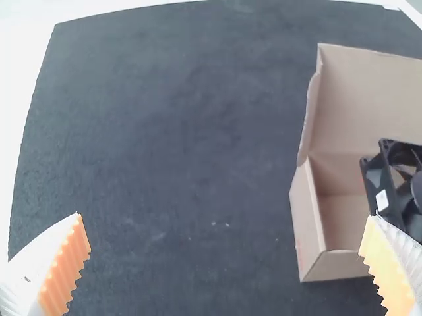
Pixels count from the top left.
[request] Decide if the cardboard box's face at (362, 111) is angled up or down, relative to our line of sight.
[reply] down
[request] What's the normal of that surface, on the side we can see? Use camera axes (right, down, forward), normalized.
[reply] x=0.01, y=0.39, z=-0.92
